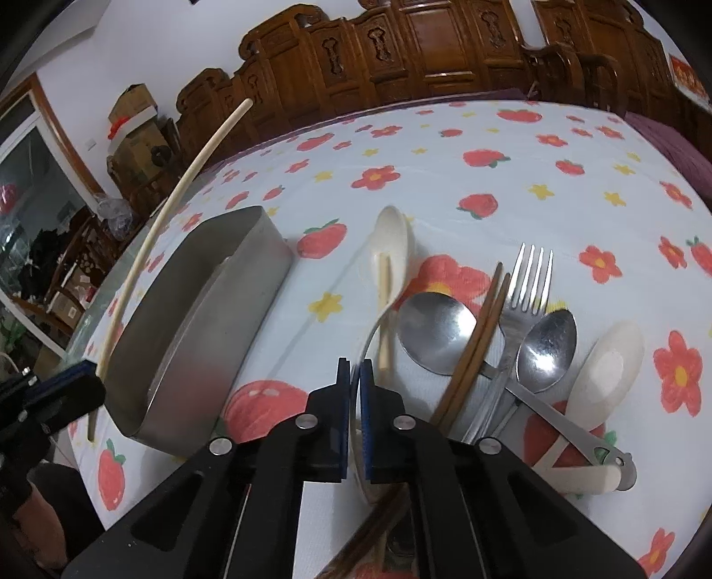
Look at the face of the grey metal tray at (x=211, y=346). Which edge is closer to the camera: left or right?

left

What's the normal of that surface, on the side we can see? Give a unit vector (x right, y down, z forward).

x=0.90, y=0.03, z=-0.44

